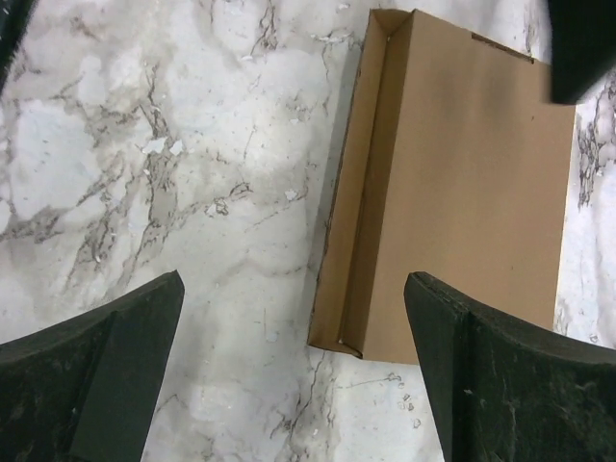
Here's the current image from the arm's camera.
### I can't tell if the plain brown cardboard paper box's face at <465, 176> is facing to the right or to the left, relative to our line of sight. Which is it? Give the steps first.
Normal (right, down, forward): (0.29, -0.04, -0.95)
Result: To the right.

